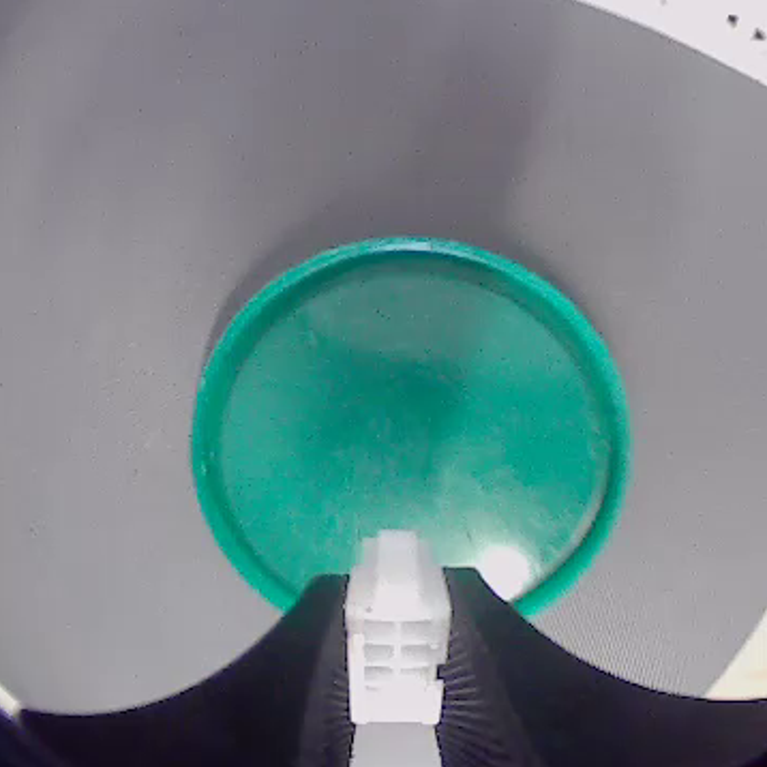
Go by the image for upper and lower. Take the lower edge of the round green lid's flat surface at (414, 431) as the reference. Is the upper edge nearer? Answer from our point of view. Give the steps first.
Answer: Normal (right, down, forward): [-0.13, 0.07, -0.99]
Result: yes
